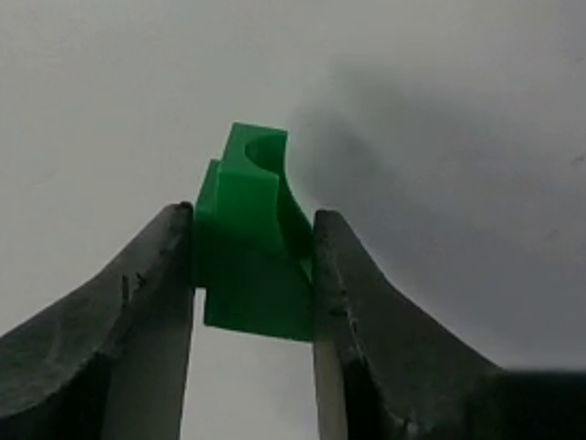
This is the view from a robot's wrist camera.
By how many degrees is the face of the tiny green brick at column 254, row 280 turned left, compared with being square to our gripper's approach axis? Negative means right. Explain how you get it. Normal (right, down, forward): (-0.12, 0.58, -0.80)
Fingers: (0.00, -0.84, 0.55)
Result: 7
